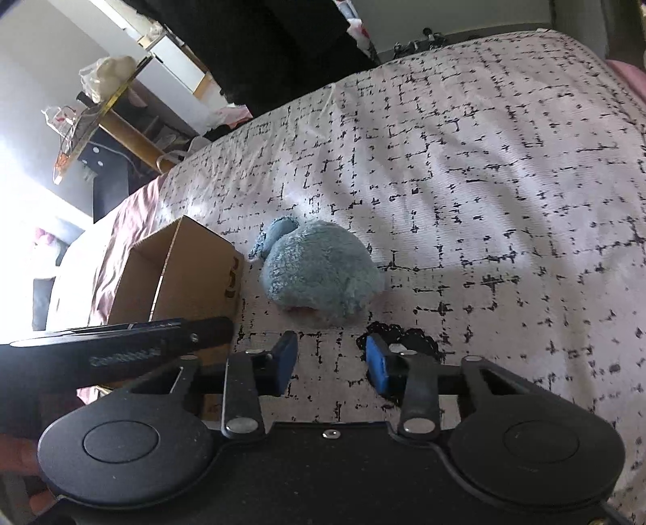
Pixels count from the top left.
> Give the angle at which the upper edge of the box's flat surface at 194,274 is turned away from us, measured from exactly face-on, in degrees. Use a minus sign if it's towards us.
12
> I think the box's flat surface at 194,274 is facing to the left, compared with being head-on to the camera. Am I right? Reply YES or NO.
NO
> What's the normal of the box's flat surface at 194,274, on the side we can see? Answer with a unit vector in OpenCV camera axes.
(0.81, -0.21, -0.54)
